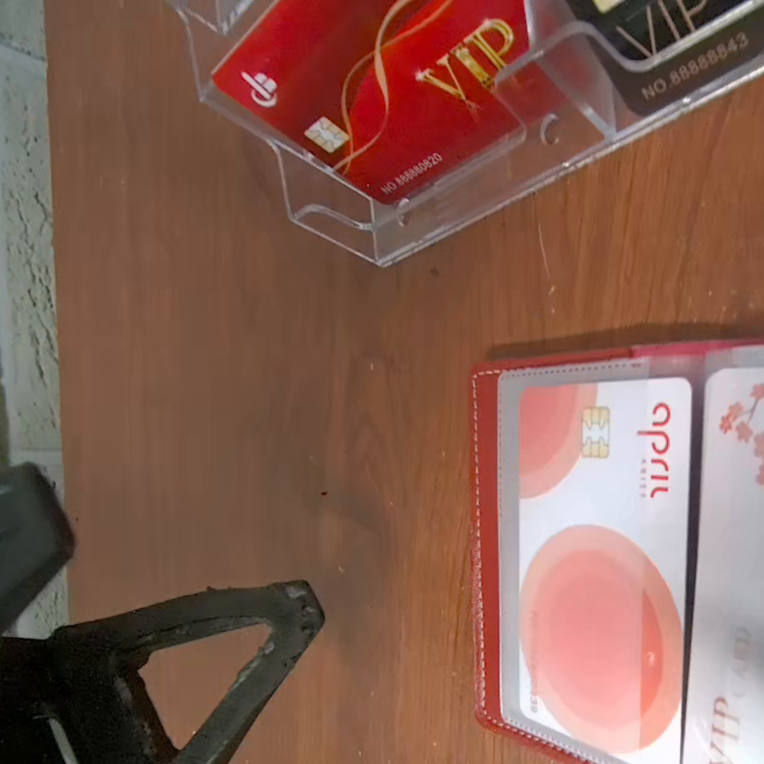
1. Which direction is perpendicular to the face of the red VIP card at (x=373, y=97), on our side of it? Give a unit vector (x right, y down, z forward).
[-0.14, 0.92, -0.36]
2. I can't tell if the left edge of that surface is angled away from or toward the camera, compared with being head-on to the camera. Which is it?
Away
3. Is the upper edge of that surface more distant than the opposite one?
No
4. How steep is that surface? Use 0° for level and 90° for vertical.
75 deg
